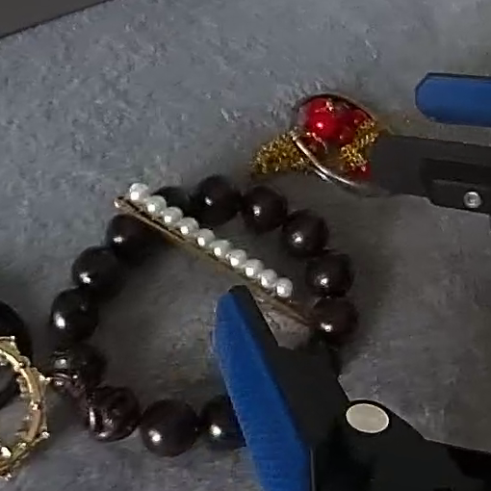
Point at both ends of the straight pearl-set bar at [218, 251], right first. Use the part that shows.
[314, 311] and [122, 190]
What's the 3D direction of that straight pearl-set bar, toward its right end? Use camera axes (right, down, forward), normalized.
[0.81, 0.52, 0.28]
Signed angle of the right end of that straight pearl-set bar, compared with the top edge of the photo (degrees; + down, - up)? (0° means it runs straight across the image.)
32
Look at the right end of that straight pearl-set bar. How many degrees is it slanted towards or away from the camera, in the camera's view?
15 deg away from the camera.
